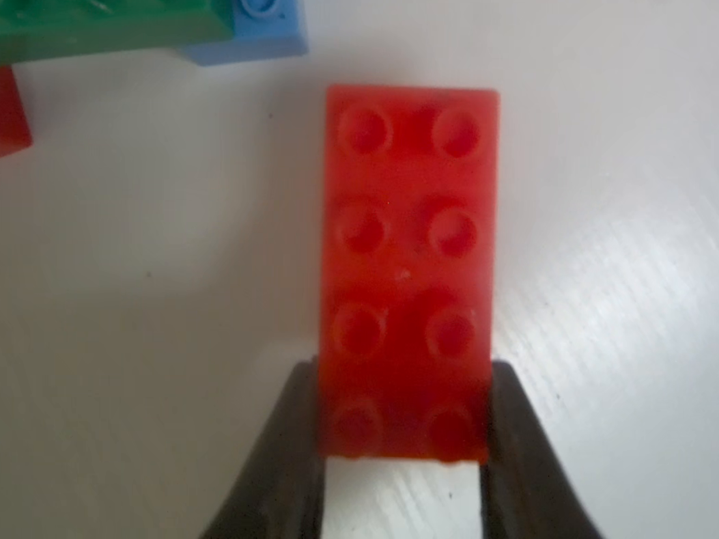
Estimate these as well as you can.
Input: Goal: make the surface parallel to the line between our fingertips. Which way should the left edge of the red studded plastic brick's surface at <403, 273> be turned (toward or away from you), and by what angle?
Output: Turn it away from me by 1 deg
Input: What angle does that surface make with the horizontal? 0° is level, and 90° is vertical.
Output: 3 deg
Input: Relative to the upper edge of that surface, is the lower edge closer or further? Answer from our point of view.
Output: Further
